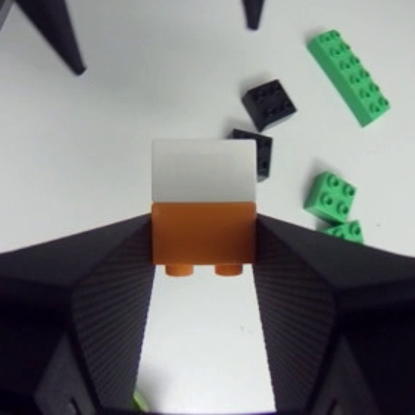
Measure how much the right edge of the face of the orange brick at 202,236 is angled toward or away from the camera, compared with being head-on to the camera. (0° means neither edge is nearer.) 2 degrees away from the camera
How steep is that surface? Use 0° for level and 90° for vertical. 13 degrees
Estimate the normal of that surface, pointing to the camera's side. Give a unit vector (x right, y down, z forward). x=0.04, y=0.04, z=-1.00
